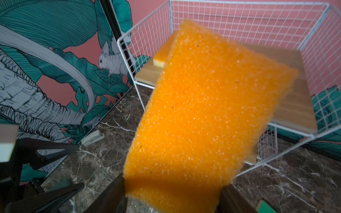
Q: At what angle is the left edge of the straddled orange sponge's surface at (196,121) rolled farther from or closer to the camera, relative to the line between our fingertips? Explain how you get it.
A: Normal (right, down, forward): x=-0.14, y=0.05, z=-0.99
Line between the fingertips: x=1.00, y=0.00, z=0.02
Result: 10 deg farther
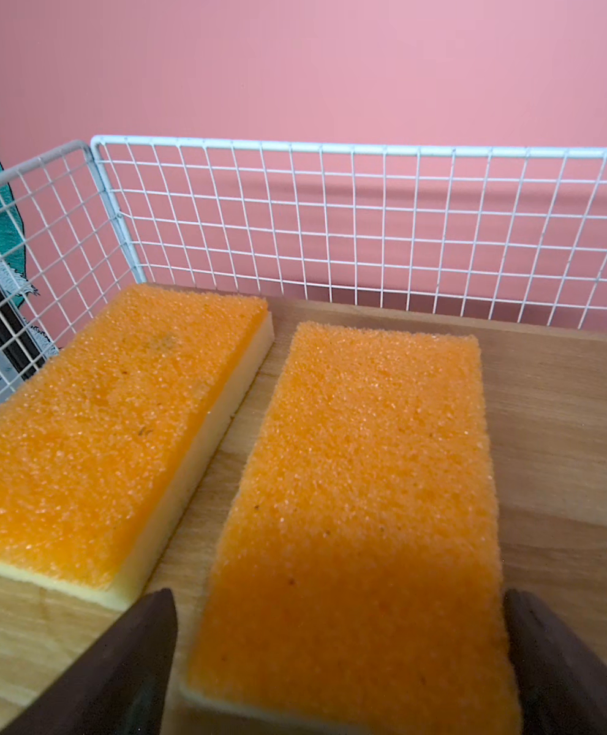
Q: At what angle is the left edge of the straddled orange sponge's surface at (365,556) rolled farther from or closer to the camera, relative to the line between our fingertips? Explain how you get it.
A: Normal (right, down, forward): x=-0.08, y=-0.75, z=-0.66
Line between the fingertips: x=1.00, y=0.00, z=-0.06
Result: 2 deg farther
